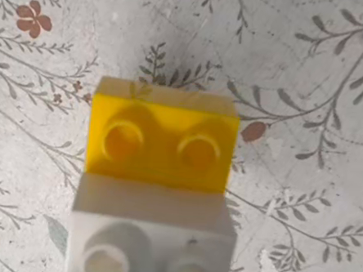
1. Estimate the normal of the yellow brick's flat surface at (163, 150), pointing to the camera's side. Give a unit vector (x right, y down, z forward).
x=0.08, y=0.10, z=-0.99
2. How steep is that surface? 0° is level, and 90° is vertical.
12 degrees
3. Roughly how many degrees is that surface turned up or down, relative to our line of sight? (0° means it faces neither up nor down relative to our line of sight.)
down by 7 degrees
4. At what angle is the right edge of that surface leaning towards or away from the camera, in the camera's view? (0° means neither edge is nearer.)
away from the camera by 3 degrees
